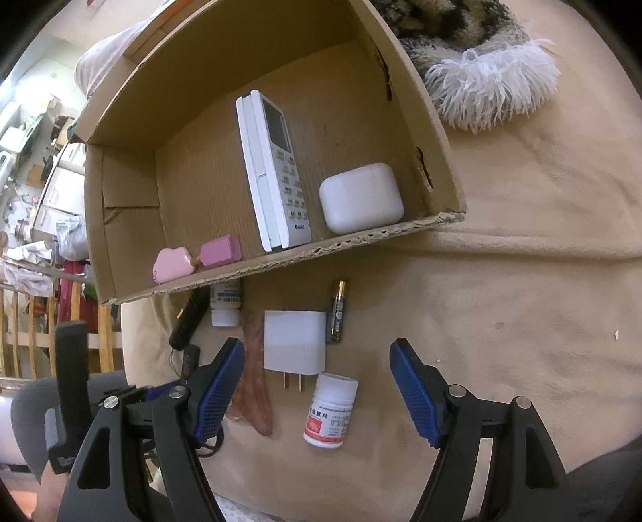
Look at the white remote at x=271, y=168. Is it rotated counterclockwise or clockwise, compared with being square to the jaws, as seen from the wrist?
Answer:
counterclockwise
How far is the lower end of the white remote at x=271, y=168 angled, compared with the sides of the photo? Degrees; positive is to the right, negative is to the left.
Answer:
12
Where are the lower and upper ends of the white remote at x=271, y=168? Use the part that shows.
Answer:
x=289, y=248 and x=255, y=89
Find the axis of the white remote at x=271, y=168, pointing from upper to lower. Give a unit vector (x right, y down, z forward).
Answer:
(0.23, 0.97, 0.06)
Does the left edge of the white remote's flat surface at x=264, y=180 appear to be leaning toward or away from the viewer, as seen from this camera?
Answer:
away from the viewer
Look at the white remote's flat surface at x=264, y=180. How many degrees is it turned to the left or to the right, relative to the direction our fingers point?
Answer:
to the left by 18 deg
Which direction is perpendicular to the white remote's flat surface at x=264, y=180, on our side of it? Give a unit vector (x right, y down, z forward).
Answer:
(-0.30, 0.13, -0.95)
